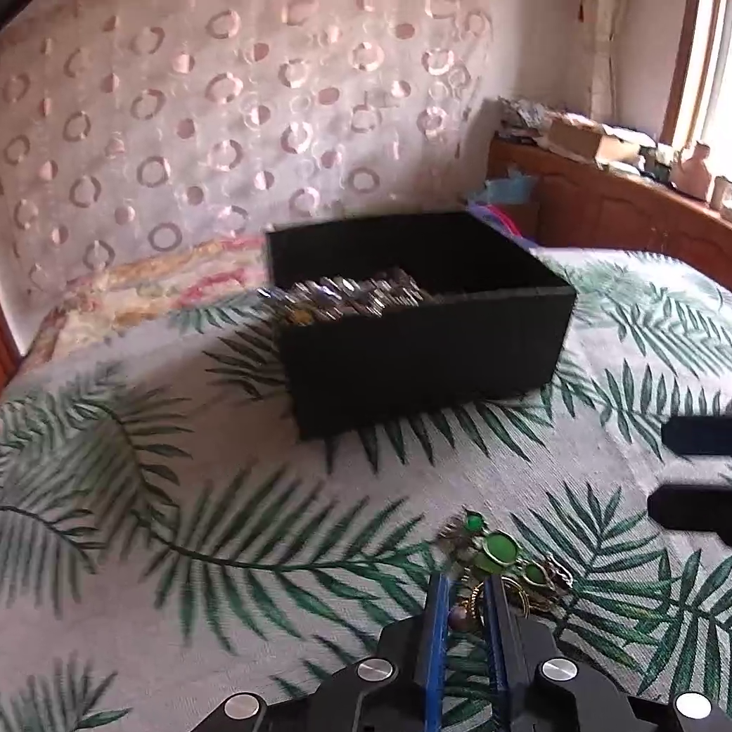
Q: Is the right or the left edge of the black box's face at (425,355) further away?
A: Right
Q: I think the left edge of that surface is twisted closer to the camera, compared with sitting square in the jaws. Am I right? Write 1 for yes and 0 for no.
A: 1
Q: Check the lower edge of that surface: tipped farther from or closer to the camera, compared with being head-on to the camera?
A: Farther
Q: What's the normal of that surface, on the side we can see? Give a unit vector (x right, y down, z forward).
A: (0.26, 0.58, -0.77)
